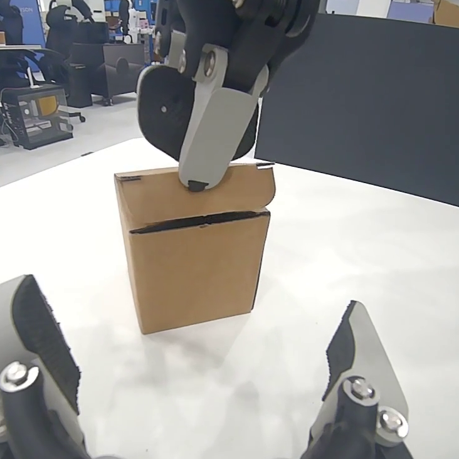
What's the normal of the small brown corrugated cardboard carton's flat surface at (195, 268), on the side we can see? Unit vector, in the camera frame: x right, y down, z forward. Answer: x=0.35, y=0.45, z=-0.82
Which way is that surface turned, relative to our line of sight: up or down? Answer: Down.
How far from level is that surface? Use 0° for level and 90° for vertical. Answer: 87°.
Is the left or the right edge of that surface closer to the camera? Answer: Left.
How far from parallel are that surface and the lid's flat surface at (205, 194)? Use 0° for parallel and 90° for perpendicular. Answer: 11°.
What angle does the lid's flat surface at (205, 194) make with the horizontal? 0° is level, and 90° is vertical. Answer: 76°.
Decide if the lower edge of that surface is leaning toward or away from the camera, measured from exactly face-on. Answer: Away.
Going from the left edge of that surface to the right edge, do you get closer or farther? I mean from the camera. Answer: Farther.
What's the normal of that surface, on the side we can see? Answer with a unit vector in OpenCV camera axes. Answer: x=0.36, y=0.26, z=-0.89
